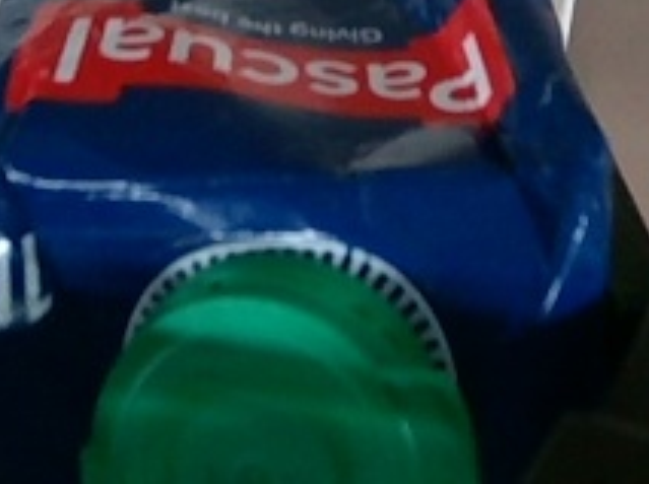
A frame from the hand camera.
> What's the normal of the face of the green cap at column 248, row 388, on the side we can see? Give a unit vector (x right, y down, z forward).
(-0.07, 0.34, -0.94)
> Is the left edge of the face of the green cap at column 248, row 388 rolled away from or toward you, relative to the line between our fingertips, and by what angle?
3° away
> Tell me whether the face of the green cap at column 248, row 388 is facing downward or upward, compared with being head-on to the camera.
down
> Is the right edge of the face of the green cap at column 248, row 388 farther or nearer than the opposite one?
nearer
